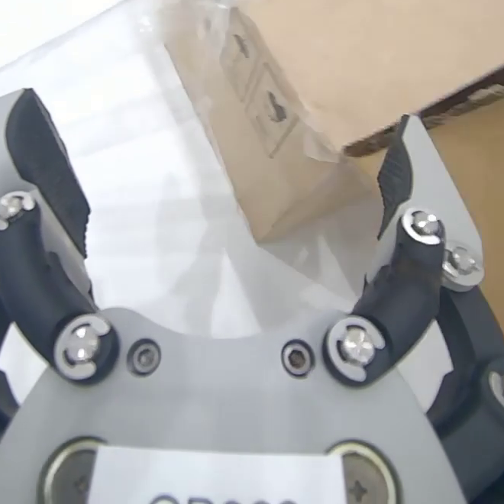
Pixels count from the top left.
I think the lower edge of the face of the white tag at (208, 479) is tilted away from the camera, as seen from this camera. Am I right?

No.

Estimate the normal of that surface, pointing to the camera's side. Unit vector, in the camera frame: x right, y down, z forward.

(0.03, -0.56, -0.83)

